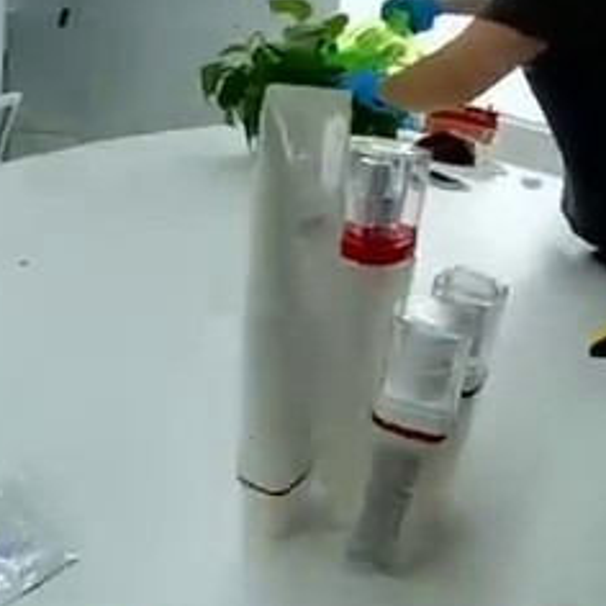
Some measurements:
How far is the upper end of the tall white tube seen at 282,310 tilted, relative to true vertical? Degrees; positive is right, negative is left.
-1
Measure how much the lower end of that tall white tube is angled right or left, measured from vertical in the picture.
5 degrees left.
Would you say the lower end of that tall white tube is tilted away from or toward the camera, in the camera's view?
Away.
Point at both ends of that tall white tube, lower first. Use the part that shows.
267,535 and 306,87
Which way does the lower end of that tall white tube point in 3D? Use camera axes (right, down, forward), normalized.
(-0.09, 0.89, 0.45)
